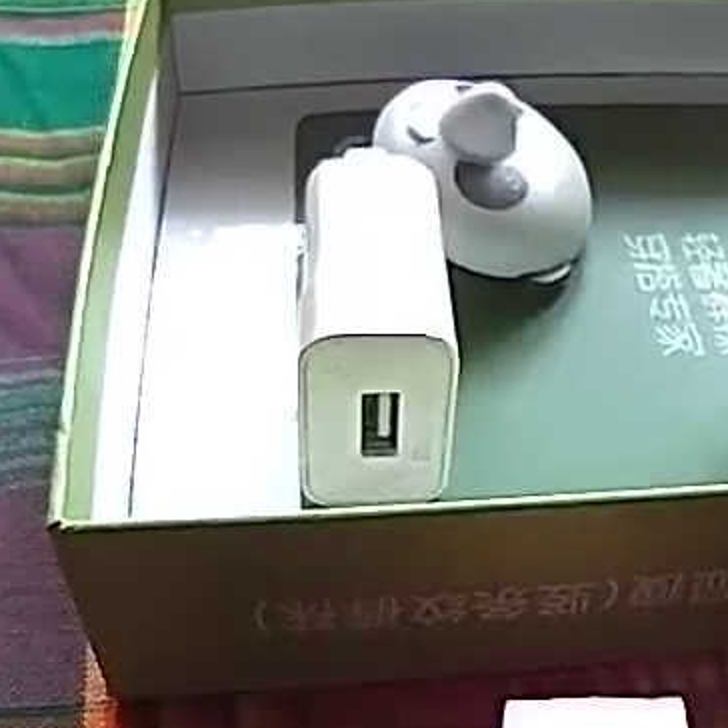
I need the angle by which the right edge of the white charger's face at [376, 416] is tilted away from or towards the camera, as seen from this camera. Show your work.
Normal (right, down, forward): x=-0.02, y=0.66, z=-0.75
Result: 1 degree towards
